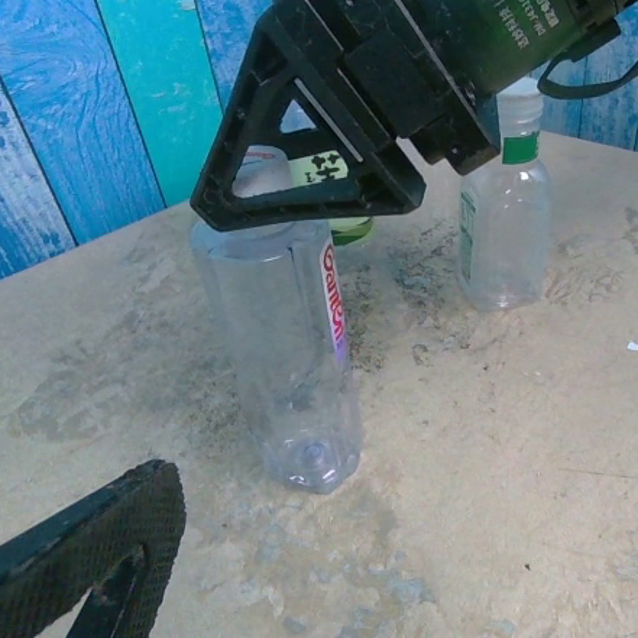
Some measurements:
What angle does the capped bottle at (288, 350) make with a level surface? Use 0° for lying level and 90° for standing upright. 87 deg
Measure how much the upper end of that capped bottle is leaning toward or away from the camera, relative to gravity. toward the camera by 3 deg
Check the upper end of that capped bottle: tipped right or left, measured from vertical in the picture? left
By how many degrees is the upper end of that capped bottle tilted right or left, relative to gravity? 0 deg
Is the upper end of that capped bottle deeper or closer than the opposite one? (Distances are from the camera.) closer
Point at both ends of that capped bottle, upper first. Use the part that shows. (255, 210) and (322, 494)
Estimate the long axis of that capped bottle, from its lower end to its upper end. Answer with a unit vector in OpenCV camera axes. x=-0.14, y=-0.75, z=-0.64
